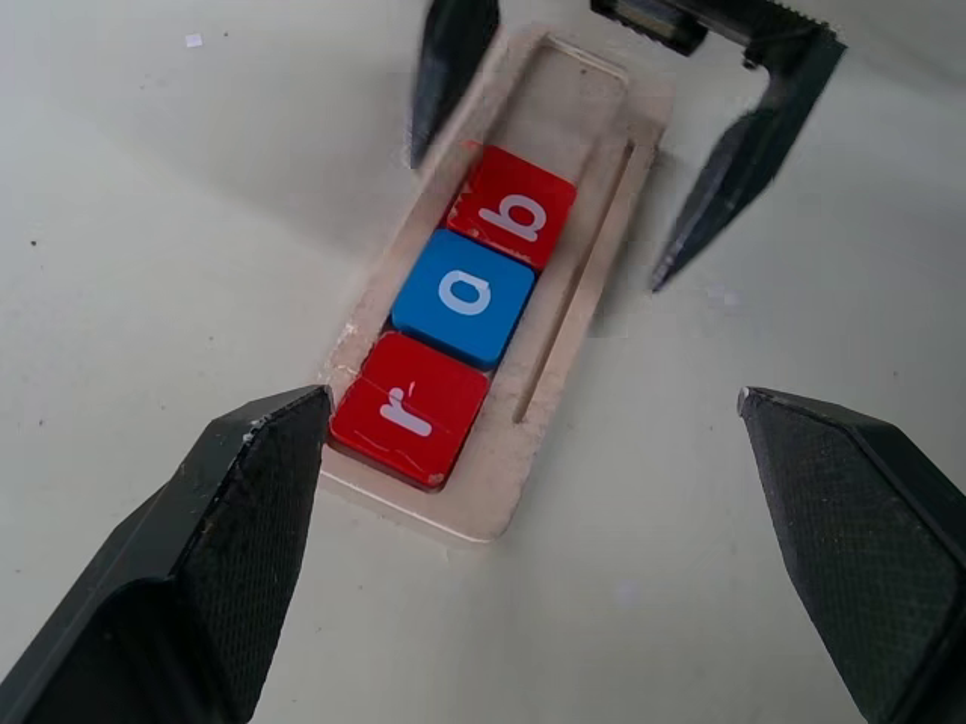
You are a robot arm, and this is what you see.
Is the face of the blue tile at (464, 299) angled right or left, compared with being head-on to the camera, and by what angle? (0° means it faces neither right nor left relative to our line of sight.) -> Right by 8 degrees
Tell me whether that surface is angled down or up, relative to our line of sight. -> Up
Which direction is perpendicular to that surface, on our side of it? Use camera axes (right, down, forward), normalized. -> [0.15, -0.33, -0.93]
